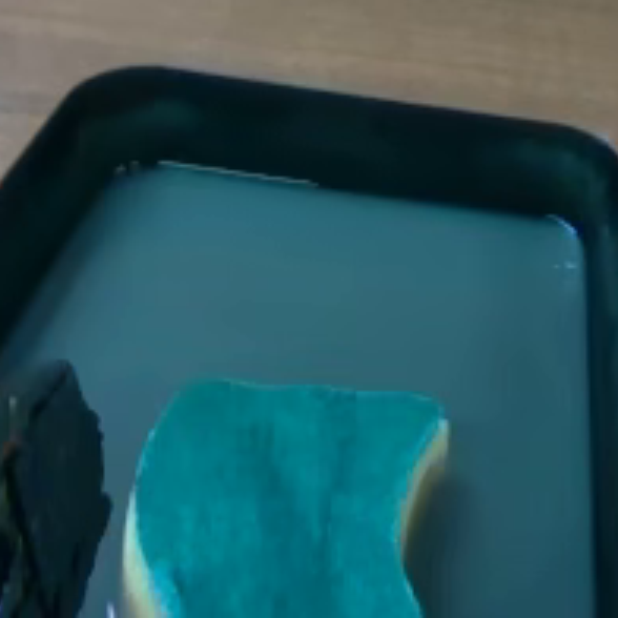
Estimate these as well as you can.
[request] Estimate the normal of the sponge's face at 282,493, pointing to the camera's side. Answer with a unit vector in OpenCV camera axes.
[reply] [0.04, -0.69, -0.72]
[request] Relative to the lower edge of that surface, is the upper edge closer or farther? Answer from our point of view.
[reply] farther
